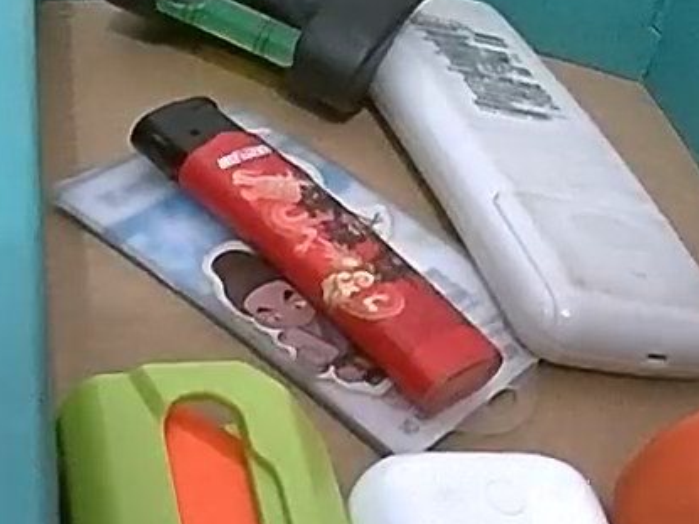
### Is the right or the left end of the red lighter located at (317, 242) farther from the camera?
left

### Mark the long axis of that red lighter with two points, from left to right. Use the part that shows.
(153, 103) and (470, 395)

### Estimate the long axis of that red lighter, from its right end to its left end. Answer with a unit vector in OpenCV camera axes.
[-0.64, -0.63, 0.44]

